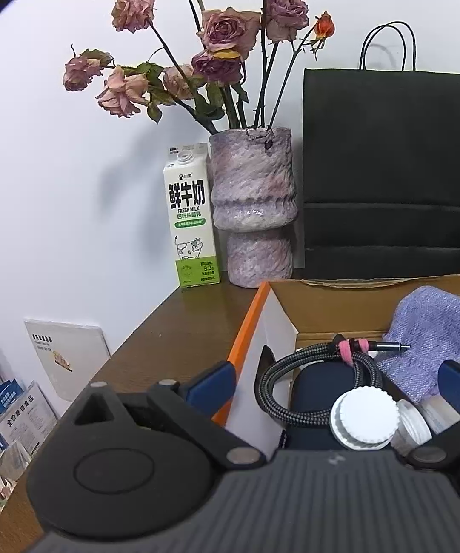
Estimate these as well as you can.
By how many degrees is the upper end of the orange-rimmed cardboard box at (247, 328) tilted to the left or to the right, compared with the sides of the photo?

22 degrees to the right.

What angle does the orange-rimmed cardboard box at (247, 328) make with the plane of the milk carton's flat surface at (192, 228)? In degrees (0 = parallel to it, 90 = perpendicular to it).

78 degrees.

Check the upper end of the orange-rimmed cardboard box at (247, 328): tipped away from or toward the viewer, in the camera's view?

Away from the viewer.

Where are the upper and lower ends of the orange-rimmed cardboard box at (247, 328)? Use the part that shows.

(267, 281) and (229, 377)

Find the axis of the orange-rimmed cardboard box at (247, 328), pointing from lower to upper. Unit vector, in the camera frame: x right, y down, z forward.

[0.27, -0.37, 0.89]

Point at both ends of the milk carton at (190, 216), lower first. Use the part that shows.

(202, 286) and (183, 145)

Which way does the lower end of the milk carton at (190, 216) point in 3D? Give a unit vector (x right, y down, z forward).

[0.16, 0.94, 0.31]

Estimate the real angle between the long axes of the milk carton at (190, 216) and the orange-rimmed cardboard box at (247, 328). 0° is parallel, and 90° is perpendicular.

88 degrees.

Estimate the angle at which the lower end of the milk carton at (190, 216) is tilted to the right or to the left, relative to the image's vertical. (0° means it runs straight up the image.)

8 degrees to the right.

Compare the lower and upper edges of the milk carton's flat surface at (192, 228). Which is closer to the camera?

The upper edge.

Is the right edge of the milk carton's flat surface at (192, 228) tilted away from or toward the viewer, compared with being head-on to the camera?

Toward the viewer.

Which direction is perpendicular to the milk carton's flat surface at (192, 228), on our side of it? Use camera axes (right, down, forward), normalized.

[-0.07, 0.33, -0.94]

